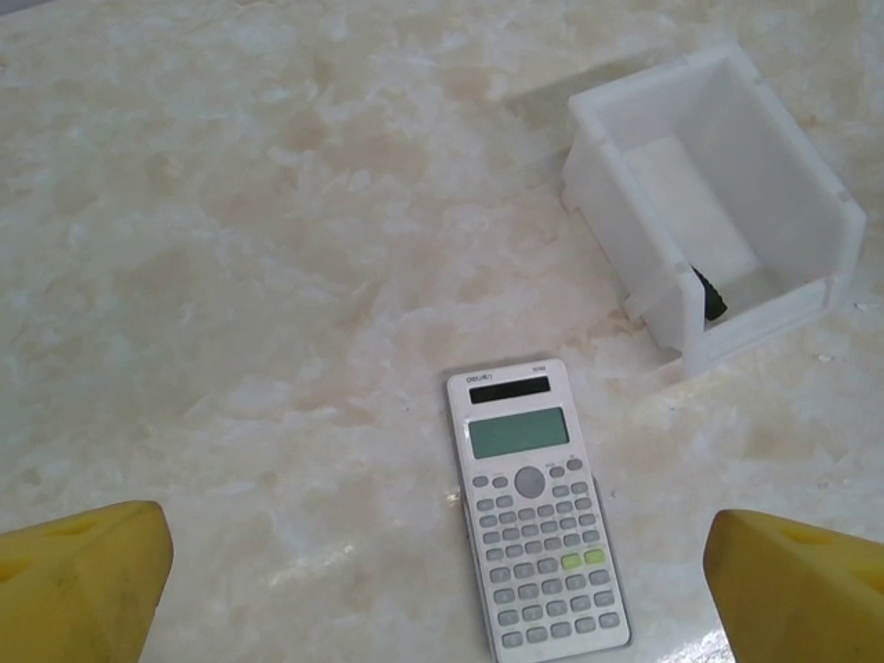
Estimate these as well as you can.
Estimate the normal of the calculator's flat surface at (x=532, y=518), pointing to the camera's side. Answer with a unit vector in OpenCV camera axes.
x=0.02, y=-0.30, z=-0.95
